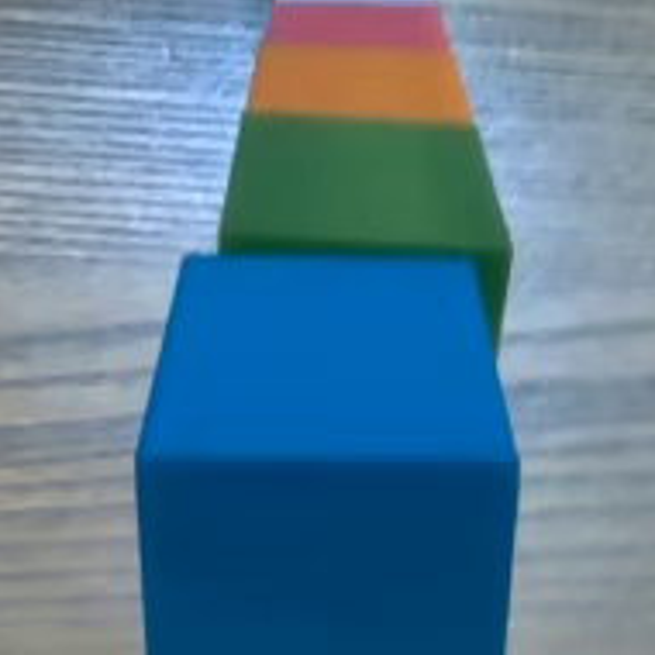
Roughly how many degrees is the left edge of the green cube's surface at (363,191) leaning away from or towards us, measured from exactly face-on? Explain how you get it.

Normal (right, down, forward): x=0.01, y=-0.80, z=-0.60
Result: 2° towards us

